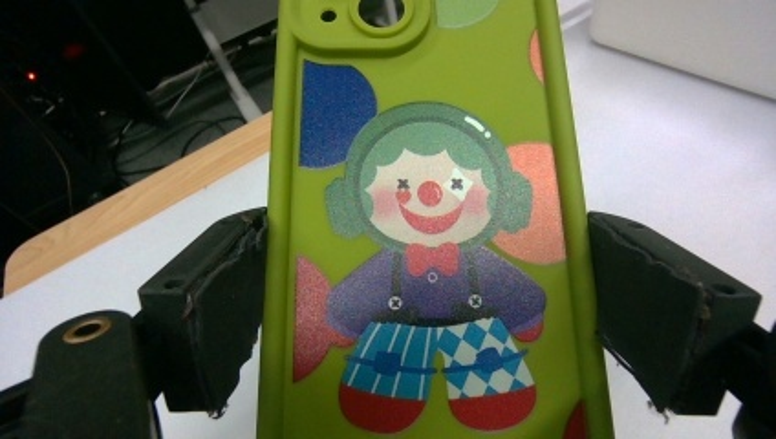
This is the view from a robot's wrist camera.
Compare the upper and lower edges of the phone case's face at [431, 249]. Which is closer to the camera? the lower edge
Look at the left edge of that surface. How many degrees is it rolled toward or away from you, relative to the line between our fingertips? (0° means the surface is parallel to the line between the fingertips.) 1° toward me
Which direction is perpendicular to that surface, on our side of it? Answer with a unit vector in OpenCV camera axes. x=0.01, y=-0.22, z=-0.98
